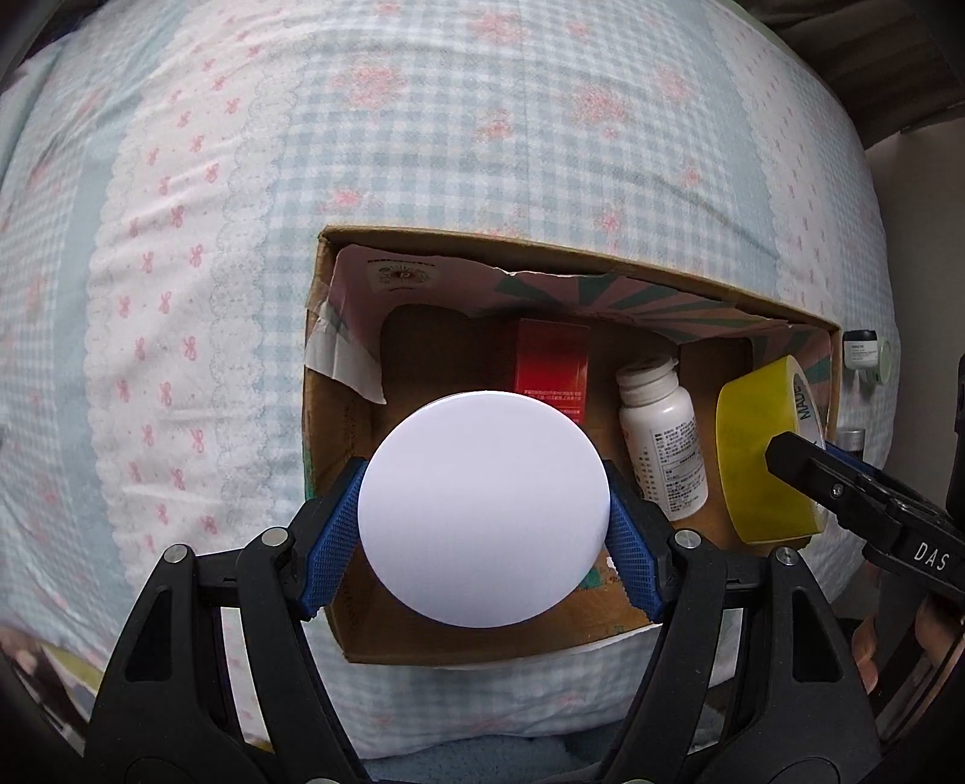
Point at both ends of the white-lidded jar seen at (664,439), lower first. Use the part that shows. (681,519) and (641,360)
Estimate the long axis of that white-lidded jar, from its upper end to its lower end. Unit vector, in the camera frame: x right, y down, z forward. [0.34, 0.94, 0.08]
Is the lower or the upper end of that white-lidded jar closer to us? Upper
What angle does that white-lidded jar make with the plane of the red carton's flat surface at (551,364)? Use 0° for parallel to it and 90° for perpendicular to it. 4°
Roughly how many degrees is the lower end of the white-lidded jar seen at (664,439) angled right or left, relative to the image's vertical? 14° right
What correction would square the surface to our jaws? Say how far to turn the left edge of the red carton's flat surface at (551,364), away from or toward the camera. Turn it 12° away from the camera
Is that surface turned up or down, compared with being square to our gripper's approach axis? Up
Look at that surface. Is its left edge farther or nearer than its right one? Nearer
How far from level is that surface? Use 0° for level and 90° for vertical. 4°
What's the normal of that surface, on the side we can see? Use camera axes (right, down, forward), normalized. [0.23, 0.08, -0.97]
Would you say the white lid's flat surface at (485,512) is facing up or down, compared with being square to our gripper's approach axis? Up
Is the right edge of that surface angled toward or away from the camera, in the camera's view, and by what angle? 7° away
